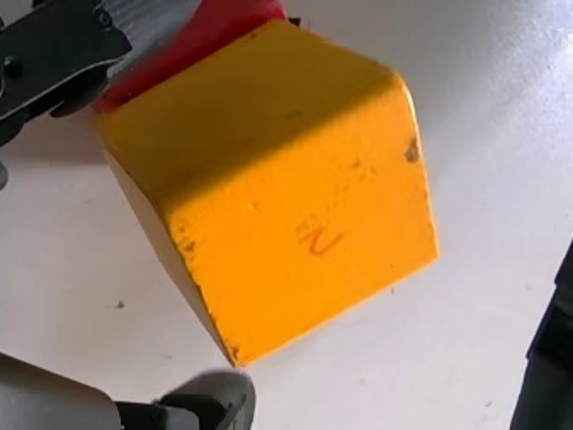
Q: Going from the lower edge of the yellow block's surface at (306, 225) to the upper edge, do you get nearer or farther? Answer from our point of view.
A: nearer
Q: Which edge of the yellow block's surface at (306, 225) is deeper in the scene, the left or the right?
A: the right edge
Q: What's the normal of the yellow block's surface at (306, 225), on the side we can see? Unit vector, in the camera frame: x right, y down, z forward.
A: x=0.47, y=0.46, z=-0.75
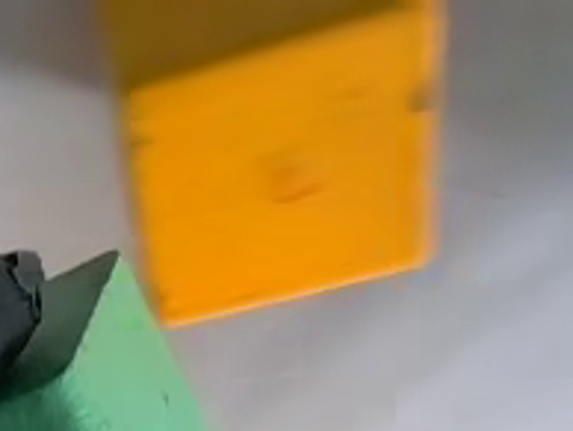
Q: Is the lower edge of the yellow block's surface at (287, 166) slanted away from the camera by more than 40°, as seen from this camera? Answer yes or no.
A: no
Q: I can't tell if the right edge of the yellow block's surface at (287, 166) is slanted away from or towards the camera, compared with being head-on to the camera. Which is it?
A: away from the camera
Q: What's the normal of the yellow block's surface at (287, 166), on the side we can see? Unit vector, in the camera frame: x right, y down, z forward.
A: x=0.17, y=0.44, z=-0.88
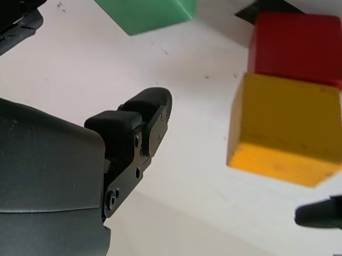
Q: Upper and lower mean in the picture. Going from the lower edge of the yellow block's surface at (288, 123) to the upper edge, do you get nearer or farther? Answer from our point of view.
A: farther
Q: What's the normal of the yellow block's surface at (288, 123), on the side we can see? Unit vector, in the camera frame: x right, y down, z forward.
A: x=0.03, y=-0.36, z=-0.93
